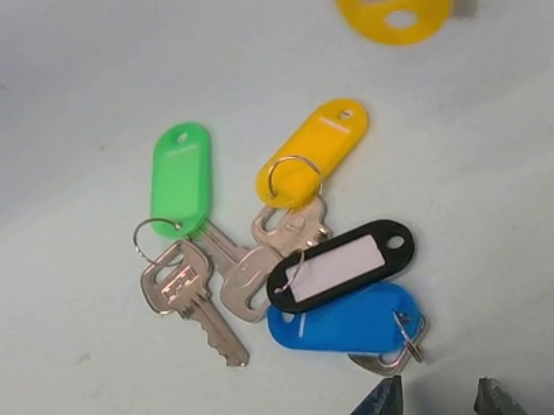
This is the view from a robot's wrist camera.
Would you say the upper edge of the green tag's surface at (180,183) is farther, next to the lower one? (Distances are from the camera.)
yes
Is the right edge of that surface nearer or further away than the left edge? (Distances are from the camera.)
nearer
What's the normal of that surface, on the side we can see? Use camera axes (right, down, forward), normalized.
[-0.44, -0.49, -0.75]
